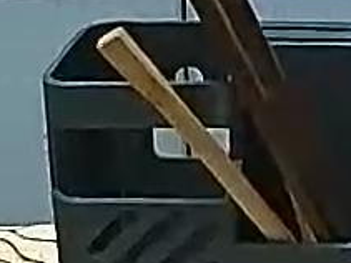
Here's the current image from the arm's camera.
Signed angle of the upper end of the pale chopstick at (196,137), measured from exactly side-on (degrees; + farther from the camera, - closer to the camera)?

-26

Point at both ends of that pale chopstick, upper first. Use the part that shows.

(105,31) and (286,245)

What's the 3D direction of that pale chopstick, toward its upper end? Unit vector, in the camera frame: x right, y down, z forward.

(-0.59, -0.69, -0.41)

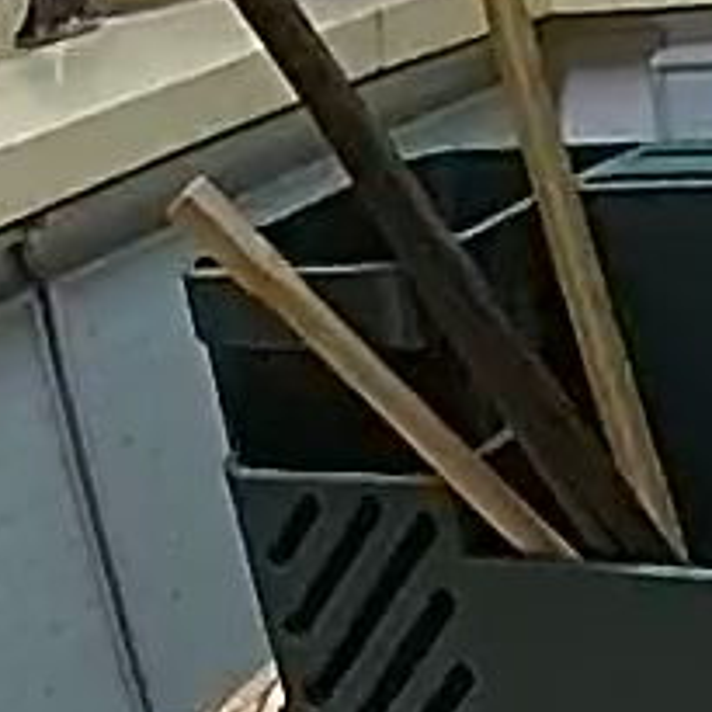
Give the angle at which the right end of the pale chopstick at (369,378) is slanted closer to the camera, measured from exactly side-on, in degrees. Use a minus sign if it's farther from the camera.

-3

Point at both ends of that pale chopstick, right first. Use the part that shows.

(564,565) and (177,190)

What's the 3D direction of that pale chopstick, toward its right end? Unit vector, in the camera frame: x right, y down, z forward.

(0.73, 0.69, 0.05)

